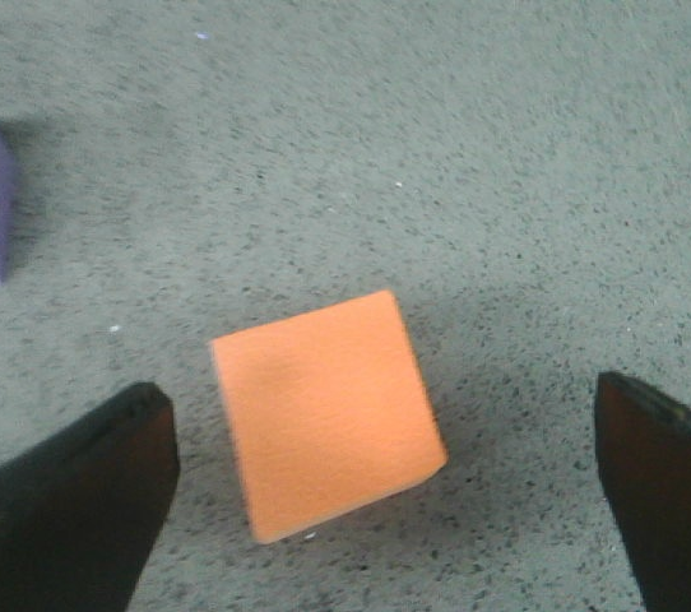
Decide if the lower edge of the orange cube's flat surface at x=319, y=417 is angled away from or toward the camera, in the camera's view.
toward the camera
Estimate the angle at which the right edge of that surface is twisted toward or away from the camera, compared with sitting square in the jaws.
away from the camera by 3°
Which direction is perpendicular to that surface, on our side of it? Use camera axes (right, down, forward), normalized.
x=0.04, y=-0.38, z=-0.92
